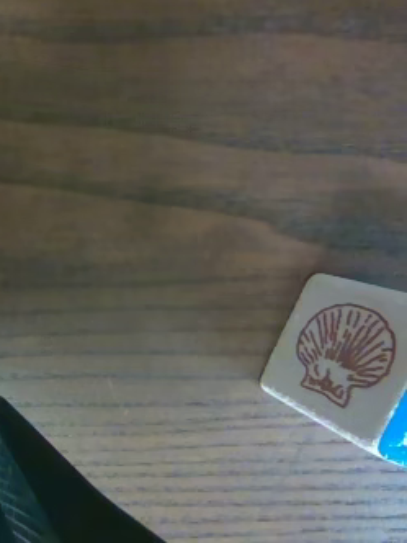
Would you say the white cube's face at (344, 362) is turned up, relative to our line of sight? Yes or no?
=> Yes.
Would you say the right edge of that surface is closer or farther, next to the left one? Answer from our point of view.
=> Closer.
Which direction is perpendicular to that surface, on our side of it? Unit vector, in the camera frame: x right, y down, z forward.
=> [-0.78, -0.33, -0.54]
